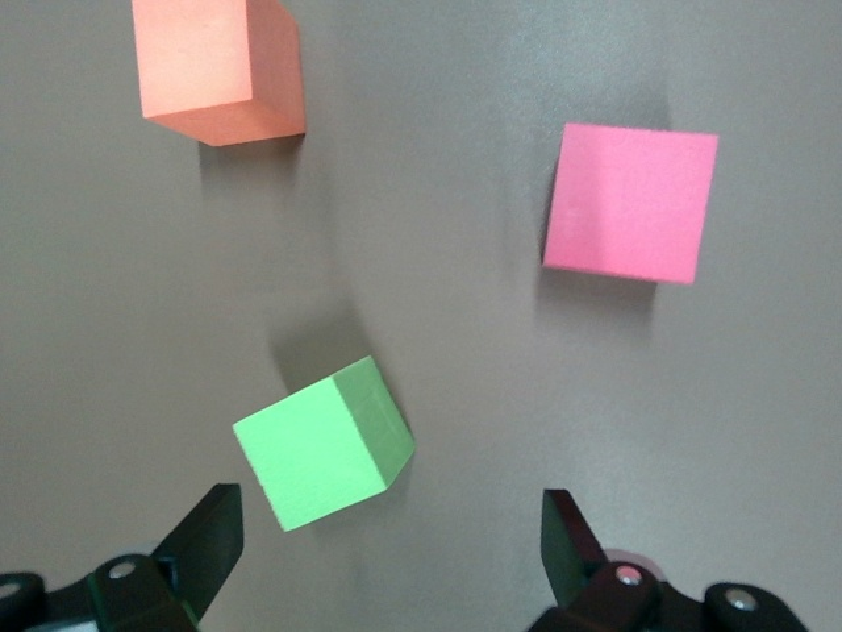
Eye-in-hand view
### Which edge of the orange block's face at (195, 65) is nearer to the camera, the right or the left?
The right edge

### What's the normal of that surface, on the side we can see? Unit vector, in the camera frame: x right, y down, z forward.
[-0.20, 0.08, -0.98]

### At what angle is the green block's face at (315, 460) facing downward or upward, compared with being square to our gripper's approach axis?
0 deg

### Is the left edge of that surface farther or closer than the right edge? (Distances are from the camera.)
Farther

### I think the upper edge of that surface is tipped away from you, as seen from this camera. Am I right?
Nope

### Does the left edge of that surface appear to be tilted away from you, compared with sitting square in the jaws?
Yep

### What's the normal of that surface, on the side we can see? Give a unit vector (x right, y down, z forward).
[-0.21, 0.08, -0.97]

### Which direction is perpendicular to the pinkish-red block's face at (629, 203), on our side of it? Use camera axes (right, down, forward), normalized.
[-0.20, 0.07, -0.98]

